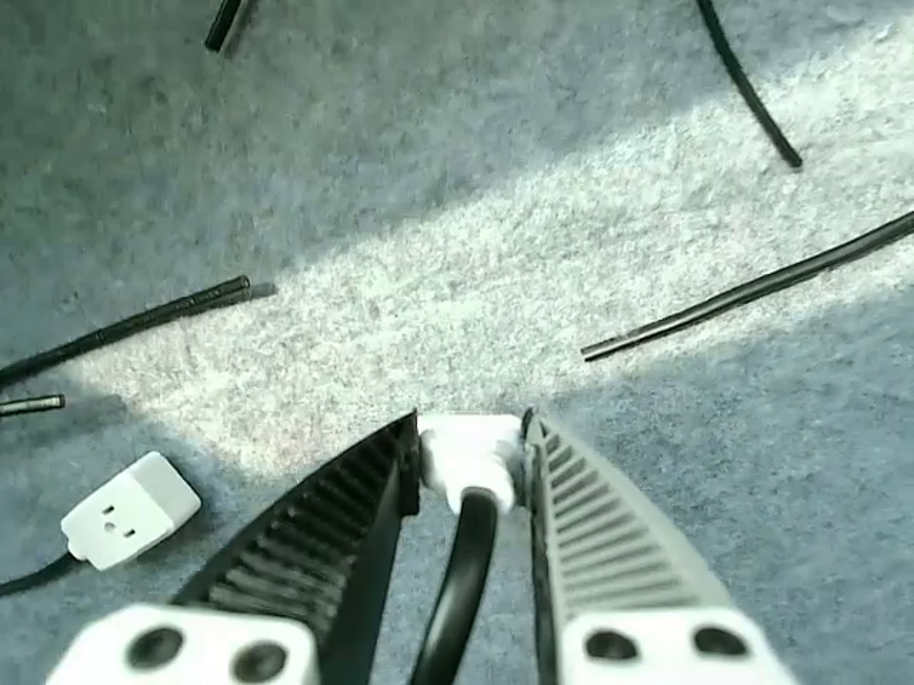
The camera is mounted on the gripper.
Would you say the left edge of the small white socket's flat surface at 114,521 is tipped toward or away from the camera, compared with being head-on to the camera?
Away from the camera
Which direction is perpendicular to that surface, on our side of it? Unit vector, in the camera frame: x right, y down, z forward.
(-0.17, 0.23, -0.96)
